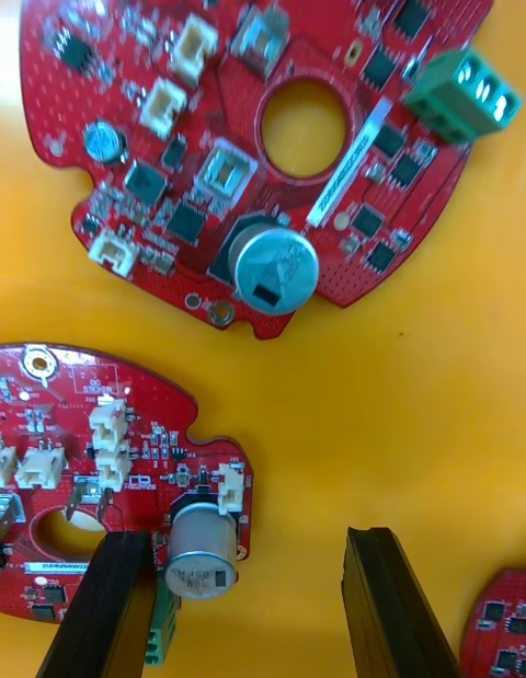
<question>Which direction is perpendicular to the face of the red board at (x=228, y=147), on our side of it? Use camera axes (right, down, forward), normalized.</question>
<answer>[0.20, 0.34, -0.92]</answer>
